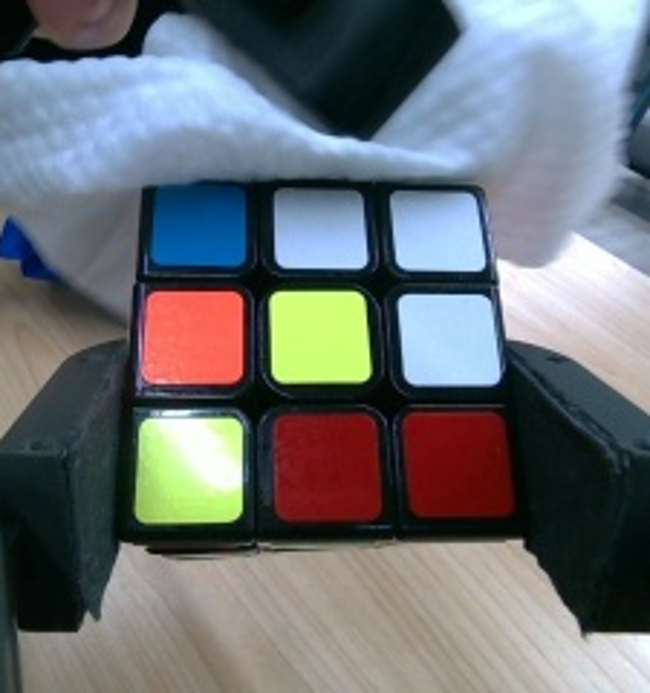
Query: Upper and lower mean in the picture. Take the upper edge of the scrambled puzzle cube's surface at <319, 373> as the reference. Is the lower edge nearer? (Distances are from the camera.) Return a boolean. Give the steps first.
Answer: Normal (right, down, forward): (0.14, -0.28, -0.95)
Result: true
